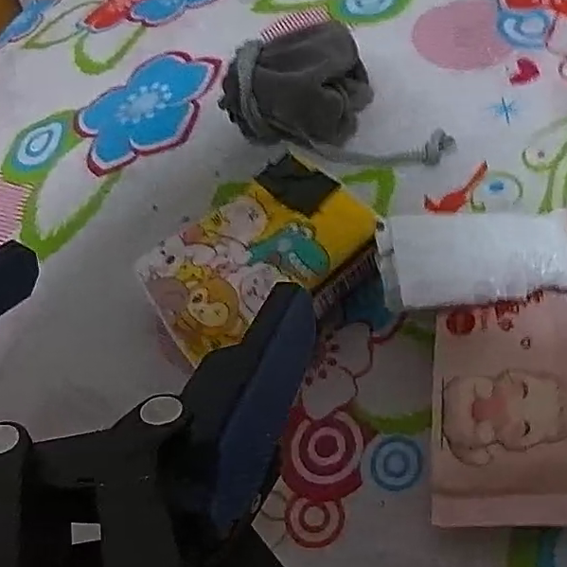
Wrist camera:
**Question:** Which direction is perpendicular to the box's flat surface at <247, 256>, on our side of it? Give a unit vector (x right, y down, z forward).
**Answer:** (-0.28, -0.52, -0.81)

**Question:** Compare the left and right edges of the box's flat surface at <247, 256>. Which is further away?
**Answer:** the left edge

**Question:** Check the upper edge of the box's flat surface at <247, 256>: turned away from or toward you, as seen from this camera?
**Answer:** away from me

